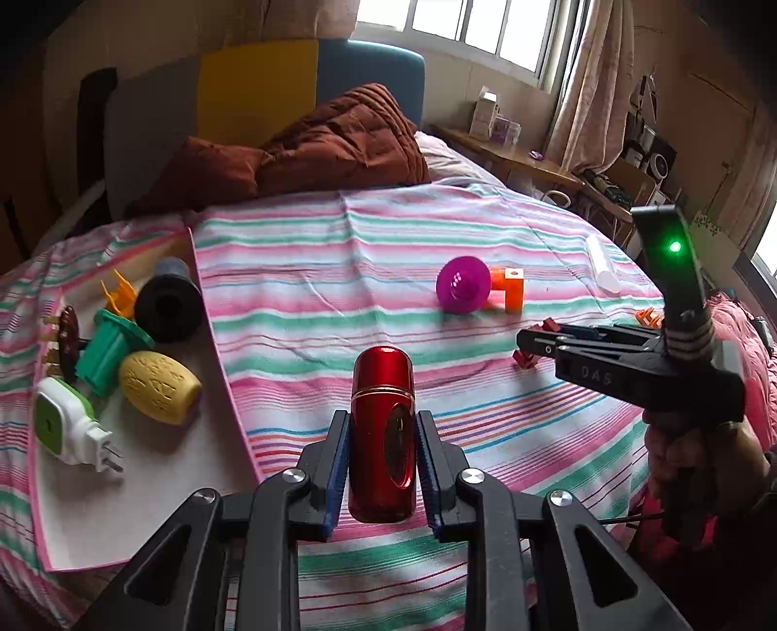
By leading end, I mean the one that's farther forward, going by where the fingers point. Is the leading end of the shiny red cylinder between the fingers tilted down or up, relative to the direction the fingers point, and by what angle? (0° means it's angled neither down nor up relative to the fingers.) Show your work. Ends: upper (383, 345); lower (383, 523)
Axis, lower to upper (right, down, forward): [-0.01, -0.77, 0.64]
Fingers: [-0.03, -0.19, 0.98]
Result: Up by 40°
